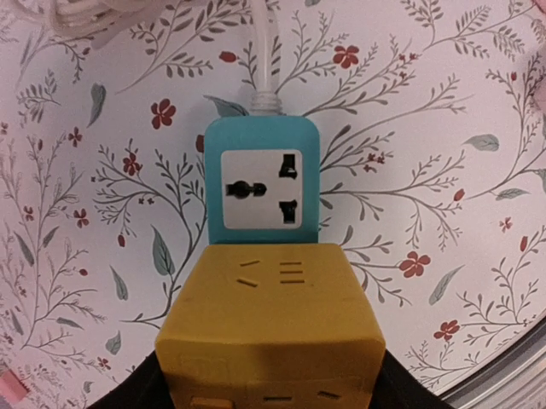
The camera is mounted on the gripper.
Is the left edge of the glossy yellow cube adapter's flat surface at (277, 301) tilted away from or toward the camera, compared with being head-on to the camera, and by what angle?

Away from the camera by 1°.

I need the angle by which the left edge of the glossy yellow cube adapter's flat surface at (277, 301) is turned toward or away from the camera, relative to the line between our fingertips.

Away from the camera by 1°.

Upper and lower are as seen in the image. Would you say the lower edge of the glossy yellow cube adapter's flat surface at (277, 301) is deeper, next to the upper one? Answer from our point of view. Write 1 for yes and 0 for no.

0

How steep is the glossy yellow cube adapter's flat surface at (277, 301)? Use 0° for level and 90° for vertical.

85°.

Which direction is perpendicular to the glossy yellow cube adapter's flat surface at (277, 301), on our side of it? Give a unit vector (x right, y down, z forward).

[-0.02, -0.96, -0.29]

